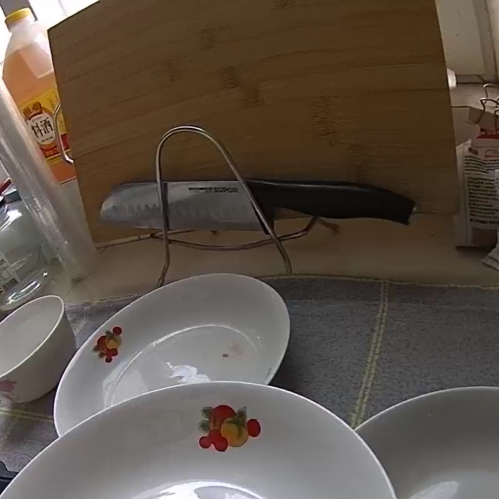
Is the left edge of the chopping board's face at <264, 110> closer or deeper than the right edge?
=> deeper
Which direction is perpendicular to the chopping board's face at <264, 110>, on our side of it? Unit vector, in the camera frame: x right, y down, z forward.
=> [-0.42, 0.25, -0.87]
